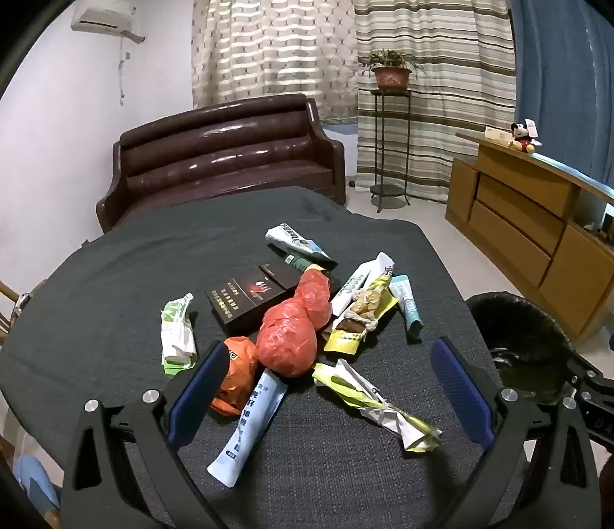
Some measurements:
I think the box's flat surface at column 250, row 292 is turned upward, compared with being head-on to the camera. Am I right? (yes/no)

yes

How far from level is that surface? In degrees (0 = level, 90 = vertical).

1 degree

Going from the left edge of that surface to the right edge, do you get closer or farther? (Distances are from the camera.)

closer

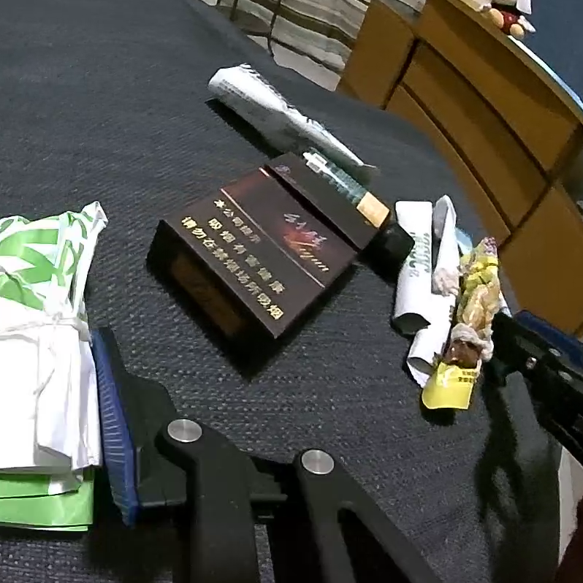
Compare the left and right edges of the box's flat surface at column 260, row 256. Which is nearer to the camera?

left

